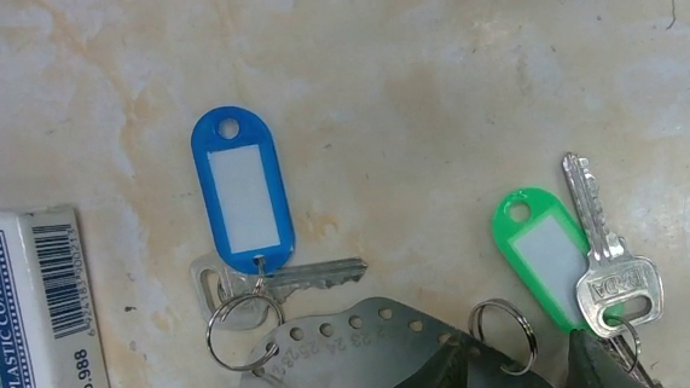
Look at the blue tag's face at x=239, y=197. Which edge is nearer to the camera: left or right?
The right edge.
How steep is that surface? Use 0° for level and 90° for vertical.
10°.
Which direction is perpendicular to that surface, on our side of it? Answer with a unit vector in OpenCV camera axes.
(-0.22, -0.08, -0.97)
